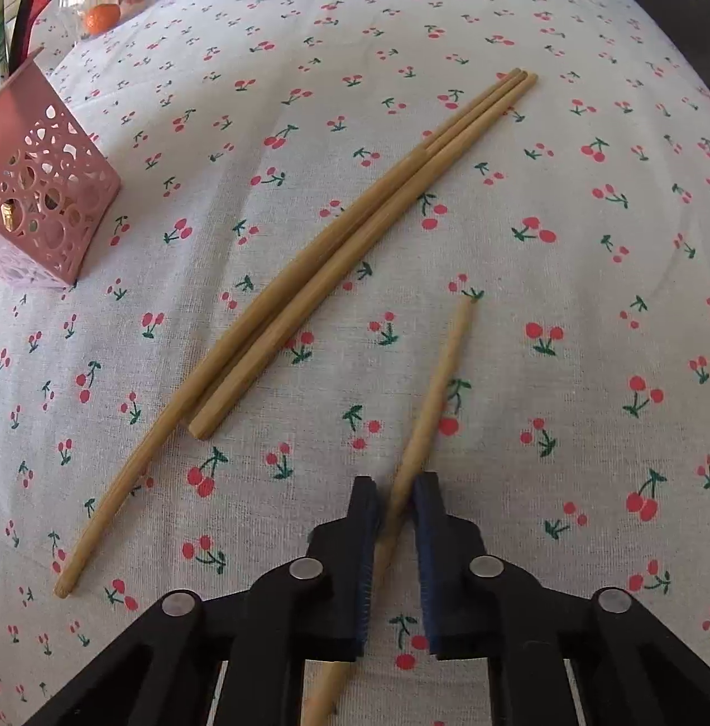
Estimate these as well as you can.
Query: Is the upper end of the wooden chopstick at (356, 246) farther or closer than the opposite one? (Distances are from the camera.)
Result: Farther.
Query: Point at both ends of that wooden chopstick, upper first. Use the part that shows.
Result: (537, 78) and (195, 437)
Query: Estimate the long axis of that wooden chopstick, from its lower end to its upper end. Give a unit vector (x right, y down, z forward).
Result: (0.63, -0.76, 0.14)
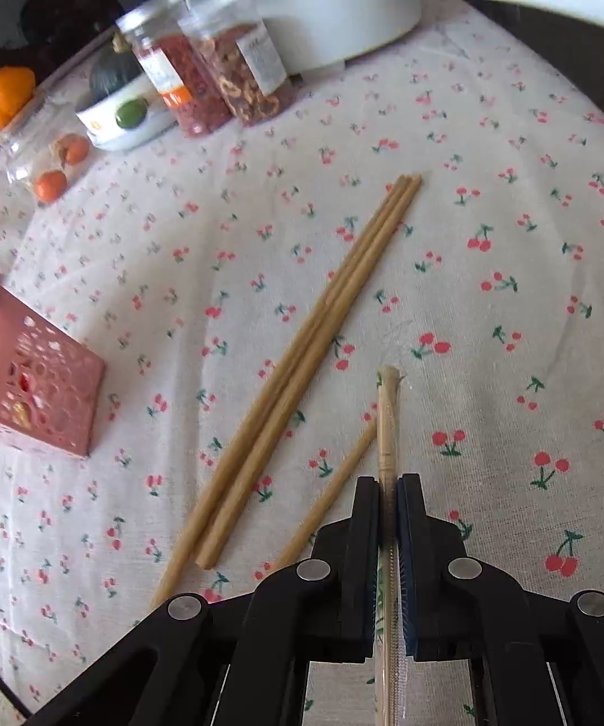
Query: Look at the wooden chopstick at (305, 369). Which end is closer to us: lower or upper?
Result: Lower.
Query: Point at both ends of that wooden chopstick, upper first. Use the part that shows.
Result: (421, 177) and (204, 568)
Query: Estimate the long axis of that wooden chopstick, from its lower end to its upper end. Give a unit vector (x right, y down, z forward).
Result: (0.48, -0.85, 0.21)
